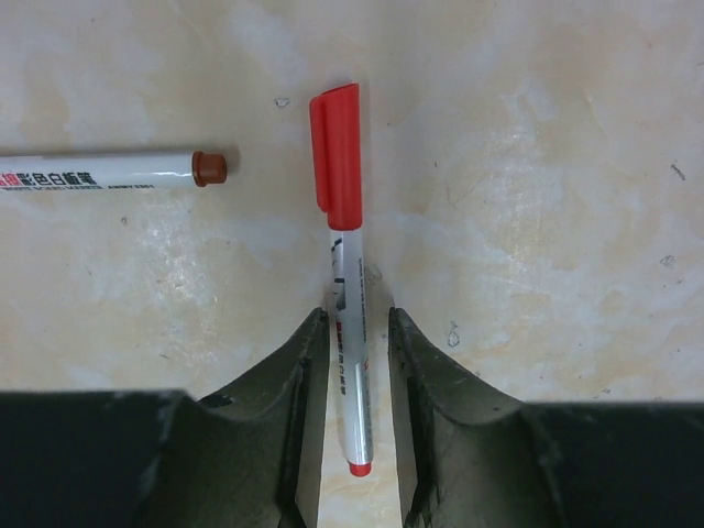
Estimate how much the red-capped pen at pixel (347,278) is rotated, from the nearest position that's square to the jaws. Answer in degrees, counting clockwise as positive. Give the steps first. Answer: Ends: upper (333,85); lower (362,475)
Axis, lower to upper (right, down, forward): (-0.06, -0.95, -0.32)
Fingers: (0.02, -0.76, 0.65)
Result: -3
